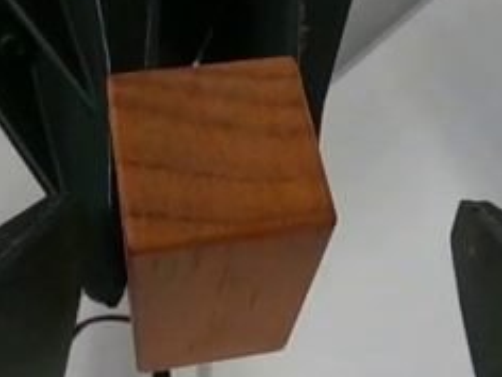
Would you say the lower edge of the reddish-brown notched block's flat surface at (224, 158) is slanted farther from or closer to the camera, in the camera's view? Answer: closer
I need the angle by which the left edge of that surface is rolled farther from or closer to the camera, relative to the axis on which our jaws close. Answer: closer by 7°
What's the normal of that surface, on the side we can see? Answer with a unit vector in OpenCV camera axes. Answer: (0.10, -0.46, -0.88)
